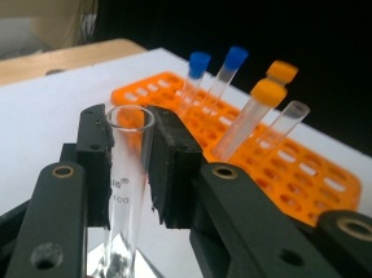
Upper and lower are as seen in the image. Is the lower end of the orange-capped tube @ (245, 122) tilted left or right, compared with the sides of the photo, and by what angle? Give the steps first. Ends: lower (216, 159); upper (276, 82)
Result: 38 degrees left
